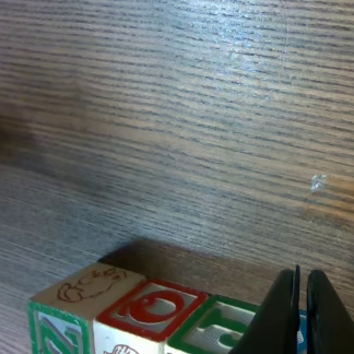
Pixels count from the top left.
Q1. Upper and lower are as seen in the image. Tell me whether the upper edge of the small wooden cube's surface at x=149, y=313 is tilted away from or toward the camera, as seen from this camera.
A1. Away

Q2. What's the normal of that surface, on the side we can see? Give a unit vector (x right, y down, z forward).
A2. [0.00, -0.94, -0.33]

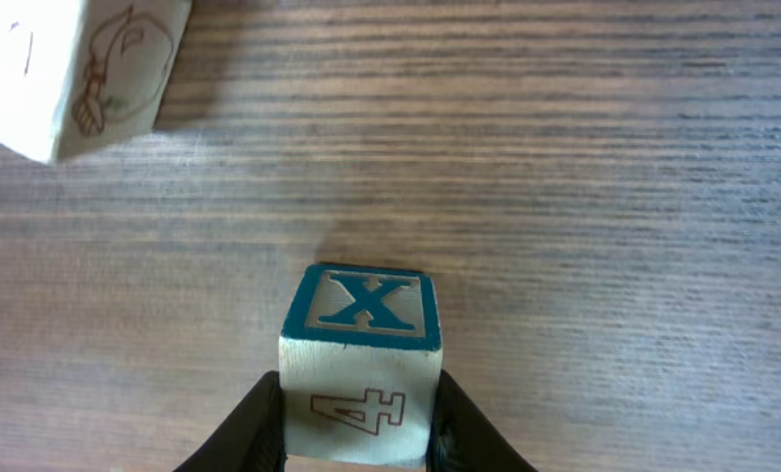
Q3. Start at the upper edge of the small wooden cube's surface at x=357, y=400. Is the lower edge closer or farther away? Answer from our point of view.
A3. Farther away

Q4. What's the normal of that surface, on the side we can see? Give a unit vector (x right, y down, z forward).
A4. [-0.03, 0.36, -0.93]

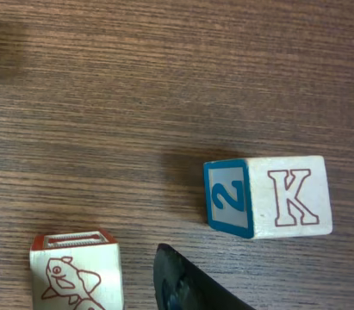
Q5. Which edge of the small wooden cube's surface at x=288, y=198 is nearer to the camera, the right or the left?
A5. Left

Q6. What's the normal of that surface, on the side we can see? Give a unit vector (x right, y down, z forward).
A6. [0.39, -0.10, -0.91]

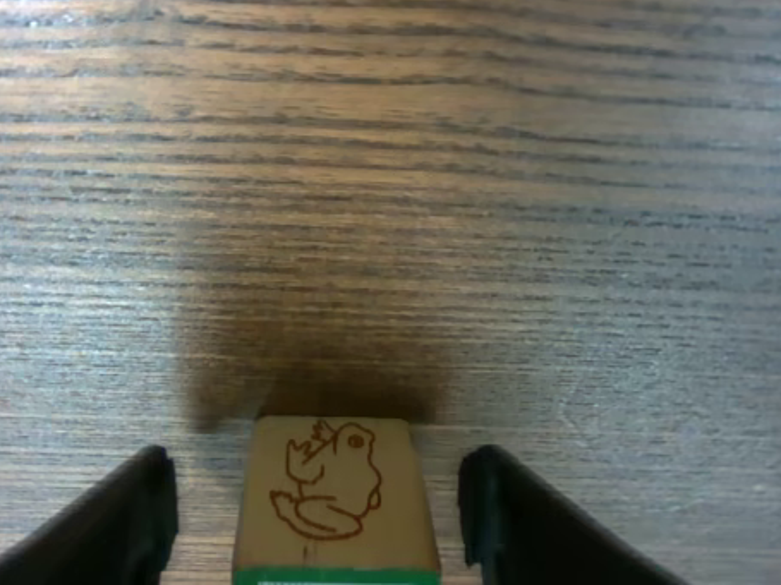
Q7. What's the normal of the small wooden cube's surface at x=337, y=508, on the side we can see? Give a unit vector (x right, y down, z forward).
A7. [0.10, -0.85, -0.52]

